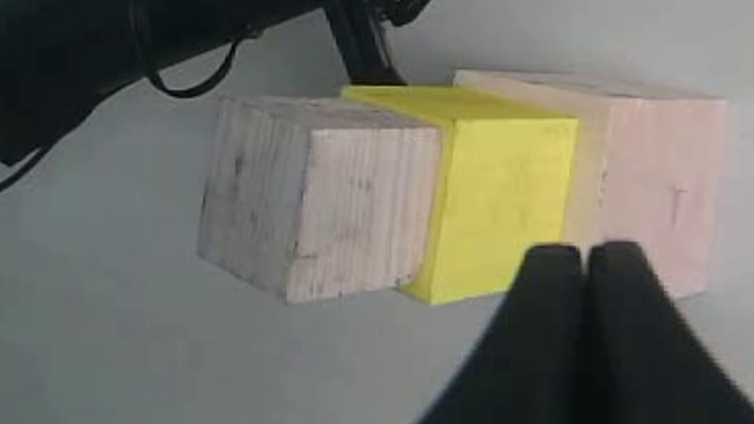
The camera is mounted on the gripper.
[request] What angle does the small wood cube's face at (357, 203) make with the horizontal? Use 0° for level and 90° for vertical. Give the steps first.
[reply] Normal (right, down, forward): (0.61, 0.15, -0.78)
Up: (-0.76, 0.06, -0.65)
Result: 87 deg
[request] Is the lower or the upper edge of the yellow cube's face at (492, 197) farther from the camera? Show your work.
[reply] Normal (right, down, forward): (0.62, 0.14, -0.77)
Result: The lower edge
